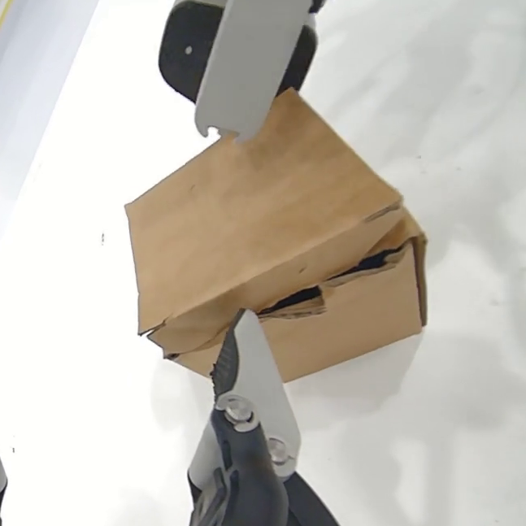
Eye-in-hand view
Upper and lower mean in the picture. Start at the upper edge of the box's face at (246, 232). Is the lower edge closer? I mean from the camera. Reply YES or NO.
YES
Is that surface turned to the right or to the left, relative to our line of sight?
left
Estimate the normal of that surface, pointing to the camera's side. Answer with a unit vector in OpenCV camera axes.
(-0.35, -0.49, -0.80)
